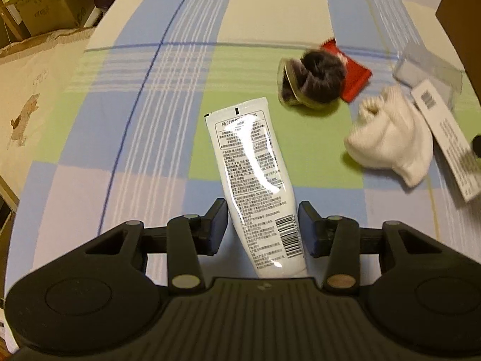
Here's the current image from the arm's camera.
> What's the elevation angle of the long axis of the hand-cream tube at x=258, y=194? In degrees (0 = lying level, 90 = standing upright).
15 degrees.
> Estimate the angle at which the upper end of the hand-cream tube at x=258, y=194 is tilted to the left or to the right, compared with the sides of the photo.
Left by 17 degrees.
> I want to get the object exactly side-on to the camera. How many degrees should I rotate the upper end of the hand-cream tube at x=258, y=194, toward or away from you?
Turn it toward me by 2 degrees.
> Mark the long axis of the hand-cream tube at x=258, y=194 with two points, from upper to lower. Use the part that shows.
x=232, y=105 and x=285, y=282
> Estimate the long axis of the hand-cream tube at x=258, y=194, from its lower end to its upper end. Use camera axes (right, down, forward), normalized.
[-0.27, -0.96, 0.11]
